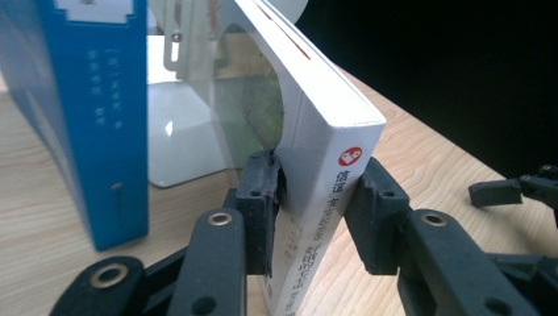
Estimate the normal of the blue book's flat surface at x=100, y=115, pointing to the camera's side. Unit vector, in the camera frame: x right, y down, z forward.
[0.58, 0.63, -0.51]
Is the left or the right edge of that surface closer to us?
Left
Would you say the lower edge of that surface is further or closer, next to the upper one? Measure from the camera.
Further
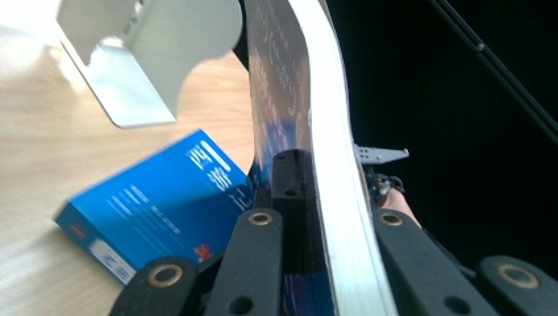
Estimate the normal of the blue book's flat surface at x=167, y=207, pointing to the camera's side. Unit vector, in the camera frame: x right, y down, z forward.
[0.66, -0.57, -0.49]
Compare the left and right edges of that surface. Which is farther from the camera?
Right
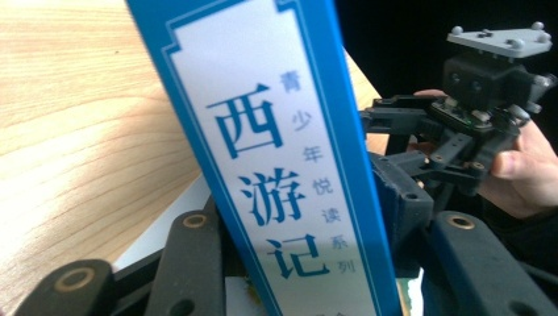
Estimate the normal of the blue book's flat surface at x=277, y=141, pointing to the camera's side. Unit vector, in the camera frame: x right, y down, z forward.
[-0.07, 0.41, -0.91]
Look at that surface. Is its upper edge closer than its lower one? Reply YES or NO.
YES
